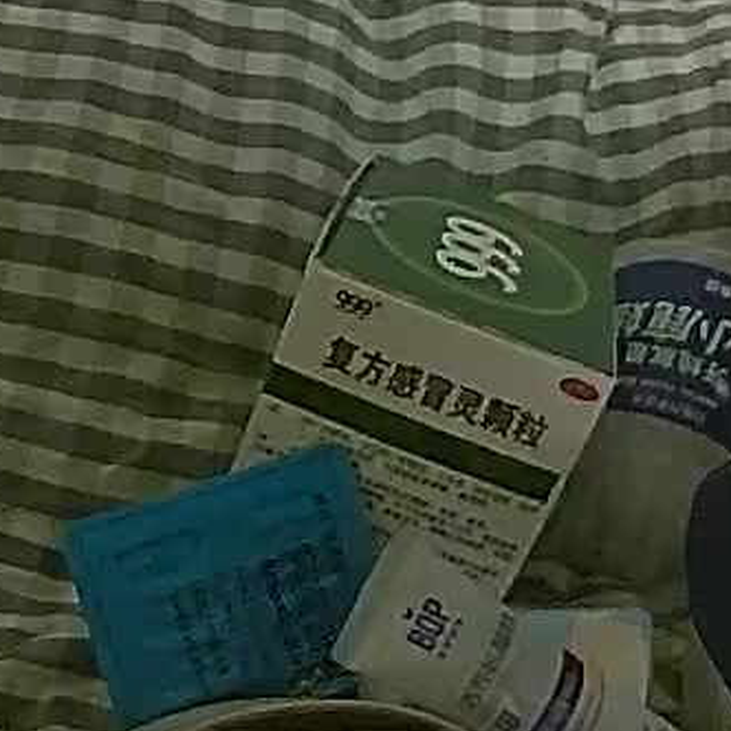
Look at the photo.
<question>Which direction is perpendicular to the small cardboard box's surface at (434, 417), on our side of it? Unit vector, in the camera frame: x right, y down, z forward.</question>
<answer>x=-0.14, y=0.38, z=-0.91</answer>
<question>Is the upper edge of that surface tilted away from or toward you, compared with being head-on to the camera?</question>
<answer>toward</answer>
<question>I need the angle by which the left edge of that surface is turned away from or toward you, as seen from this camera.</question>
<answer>6 degrees away</answer>
